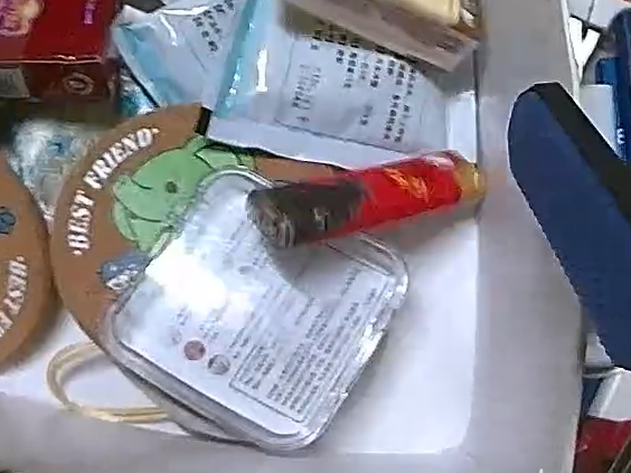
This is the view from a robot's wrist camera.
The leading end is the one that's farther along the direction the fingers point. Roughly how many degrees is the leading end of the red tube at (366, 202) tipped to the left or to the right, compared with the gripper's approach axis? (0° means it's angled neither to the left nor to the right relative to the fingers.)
64° to the right
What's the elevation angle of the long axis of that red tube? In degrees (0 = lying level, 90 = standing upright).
31°
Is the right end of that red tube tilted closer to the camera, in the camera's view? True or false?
false
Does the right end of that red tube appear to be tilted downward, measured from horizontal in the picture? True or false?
false
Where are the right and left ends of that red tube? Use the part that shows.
(479, 172) and (251, 225)
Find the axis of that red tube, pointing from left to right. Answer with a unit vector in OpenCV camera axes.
[0.83, -0.19, 0.53]
